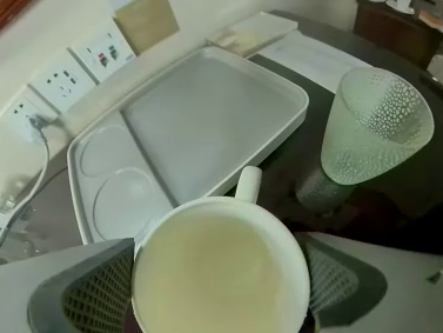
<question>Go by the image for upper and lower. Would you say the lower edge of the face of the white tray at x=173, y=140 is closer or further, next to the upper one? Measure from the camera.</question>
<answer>Closer.</answer>
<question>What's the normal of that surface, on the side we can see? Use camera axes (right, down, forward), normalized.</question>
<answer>(-0.15, -0.44, -0.89)</answer>
